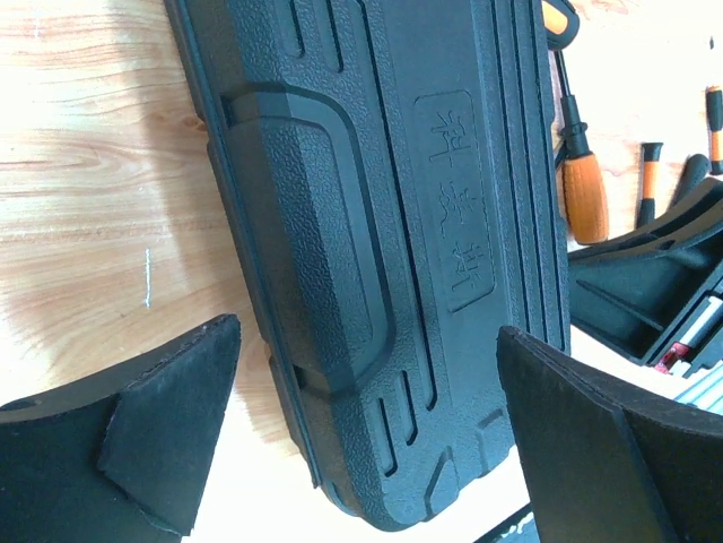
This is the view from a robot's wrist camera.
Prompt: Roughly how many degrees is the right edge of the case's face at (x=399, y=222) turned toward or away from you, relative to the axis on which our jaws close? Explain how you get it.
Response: Normal (right, down, forward): x=0.57, y=0.11, z=-0.81
Line between the fingertips: x=1.00, y=0.02, z=-0.02
Result: away by 36 deg

